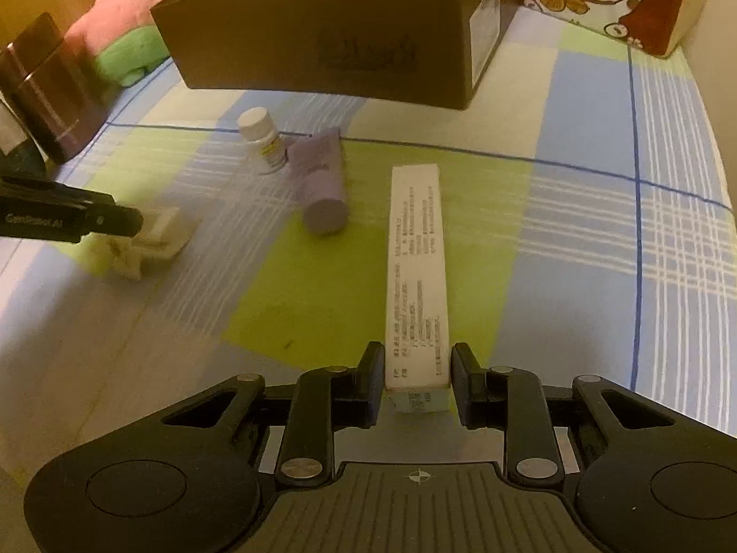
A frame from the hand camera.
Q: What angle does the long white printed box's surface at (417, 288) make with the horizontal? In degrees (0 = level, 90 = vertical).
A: 6°
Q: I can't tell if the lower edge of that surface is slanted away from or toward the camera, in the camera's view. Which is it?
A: toward the camera
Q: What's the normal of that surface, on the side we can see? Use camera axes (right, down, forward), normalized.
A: [-0.15, -0.57, -0.81]
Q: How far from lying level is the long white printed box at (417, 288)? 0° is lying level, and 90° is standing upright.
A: 5°
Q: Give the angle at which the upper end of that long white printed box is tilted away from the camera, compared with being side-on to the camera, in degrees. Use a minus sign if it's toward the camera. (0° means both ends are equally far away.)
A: 37
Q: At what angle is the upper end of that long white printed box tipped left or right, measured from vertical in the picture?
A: 0°
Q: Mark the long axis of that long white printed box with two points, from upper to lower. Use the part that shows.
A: (416, 165) and (418, 412)
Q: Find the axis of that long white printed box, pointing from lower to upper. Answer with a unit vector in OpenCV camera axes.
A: [0.06, -0.82, 0.57]
